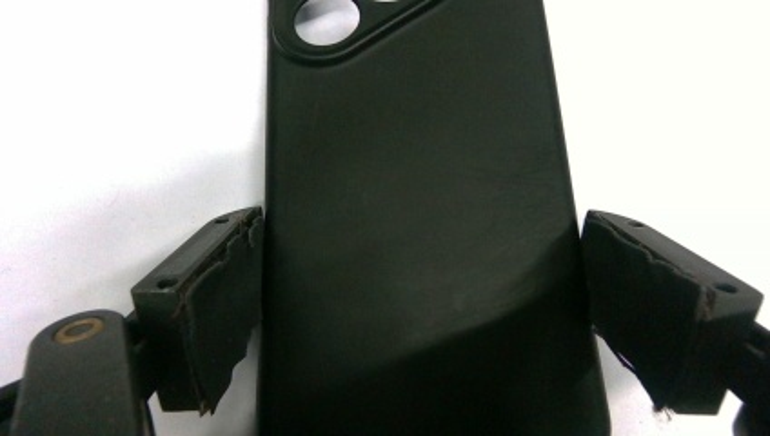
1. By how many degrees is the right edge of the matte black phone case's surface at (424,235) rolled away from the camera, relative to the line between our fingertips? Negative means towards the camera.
-3
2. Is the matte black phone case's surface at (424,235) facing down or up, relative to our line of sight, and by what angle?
up by 10°
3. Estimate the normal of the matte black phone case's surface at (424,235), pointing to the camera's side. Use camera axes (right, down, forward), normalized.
x=-0.05, y=-0.21, z=-0.98
